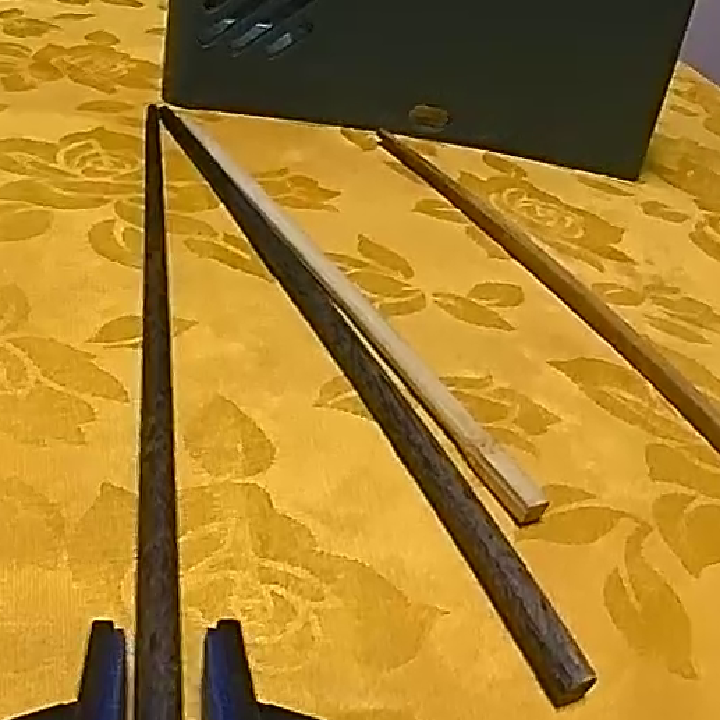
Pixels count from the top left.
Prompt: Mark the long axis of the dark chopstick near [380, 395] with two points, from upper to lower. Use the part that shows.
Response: [158, 106] and [579, 698]

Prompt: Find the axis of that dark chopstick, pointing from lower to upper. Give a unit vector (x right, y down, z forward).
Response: (-0.43, -0.59, 0.68)

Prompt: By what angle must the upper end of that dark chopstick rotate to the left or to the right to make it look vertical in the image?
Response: Turn it 35 deg right

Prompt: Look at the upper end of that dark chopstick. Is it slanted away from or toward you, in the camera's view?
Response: Away

